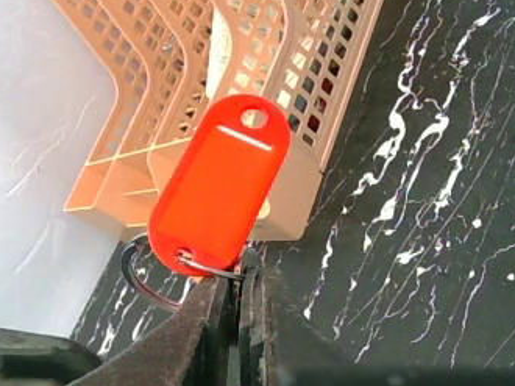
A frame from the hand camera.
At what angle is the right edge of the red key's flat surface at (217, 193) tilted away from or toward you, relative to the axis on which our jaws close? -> 2 degrees away from me.
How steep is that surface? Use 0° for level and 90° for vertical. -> 51 degrees.
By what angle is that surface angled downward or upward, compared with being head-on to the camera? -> 21 degrees upward.
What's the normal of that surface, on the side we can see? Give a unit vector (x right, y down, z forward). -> x=0.04, y=-0.36, z=-0.93
